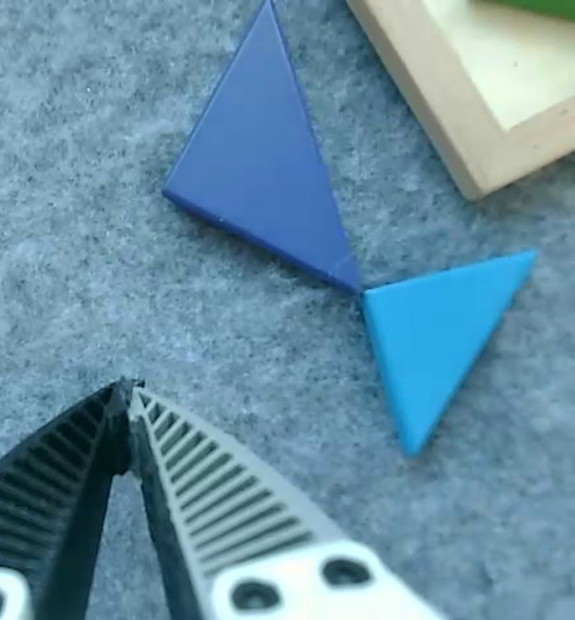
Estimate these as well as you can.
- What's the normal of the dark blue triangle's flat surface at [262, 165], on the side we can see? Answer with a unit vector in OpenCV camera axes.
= x=0.05, y=-0.06, z=-1.00
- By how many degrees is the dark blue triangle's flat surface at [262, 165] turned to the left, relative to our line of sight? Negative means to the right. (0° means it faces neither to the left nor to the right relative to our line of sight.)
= 0
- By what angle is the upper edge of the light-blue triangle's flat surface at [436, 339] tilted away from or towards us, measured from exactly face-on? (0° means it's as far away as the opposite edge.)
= 2 degrees away
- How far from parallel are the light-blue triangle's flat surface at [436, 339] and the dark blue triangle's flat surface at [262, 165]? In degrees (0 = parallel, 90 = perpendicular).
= 1 degree
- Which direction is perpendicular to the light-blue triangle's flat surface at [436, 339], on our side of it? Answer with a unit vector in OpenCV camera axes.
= x=0.05, y=-0.08, z=-1.00
